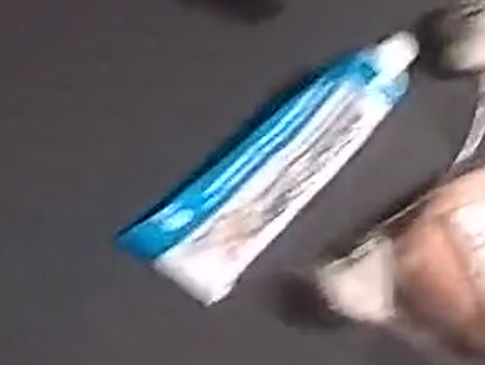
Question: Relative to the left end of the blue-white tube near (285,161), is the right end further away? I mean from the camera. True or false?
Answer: True.

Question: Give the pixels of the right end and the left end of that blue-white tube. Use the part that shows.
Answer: (411,37) and (156,282)

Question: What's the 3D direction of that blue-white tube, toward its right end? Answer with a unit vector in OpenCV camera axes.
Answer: [0.65, -0.61, 0.45]

